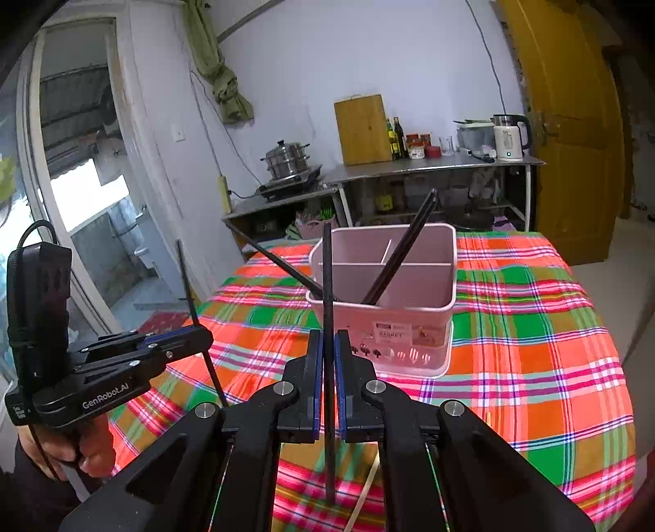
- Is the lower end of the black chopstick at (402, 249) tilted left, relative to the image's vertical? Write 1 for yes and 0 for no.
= 1
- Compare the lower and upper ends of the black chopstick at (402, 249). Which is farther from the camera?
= lower
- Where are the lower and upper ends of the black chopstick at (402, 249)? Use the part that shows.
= (366, 306) and (436, 190)
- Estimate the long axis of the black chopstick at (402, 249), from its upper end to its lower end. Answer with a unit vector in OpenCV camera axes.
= [-0.24, 0.66, 0.71]
